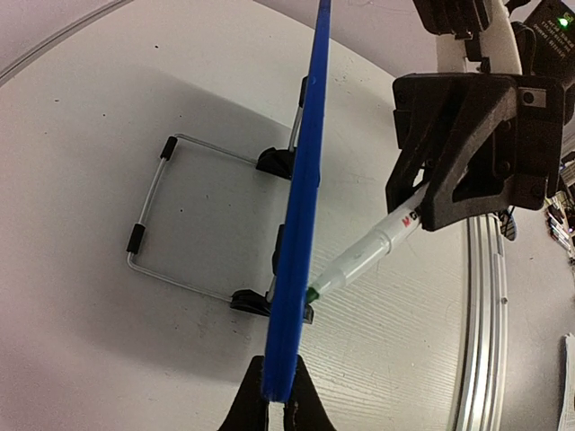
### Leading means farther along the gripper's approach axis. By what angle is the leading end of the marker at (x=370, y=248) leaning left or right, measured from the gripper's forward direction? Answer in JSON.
{"direction": "right", "degrees": 52}

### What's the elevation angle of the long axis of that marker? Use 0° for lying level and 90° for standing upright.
6°

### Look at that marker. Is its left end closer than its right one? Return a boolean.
True

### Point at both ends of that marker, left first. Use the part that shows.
(x=306, y=300) and (x=433, y=193)

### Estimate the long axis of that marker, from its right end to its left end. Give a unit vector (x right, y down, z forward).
[-0.76, 0.45, -0.47]

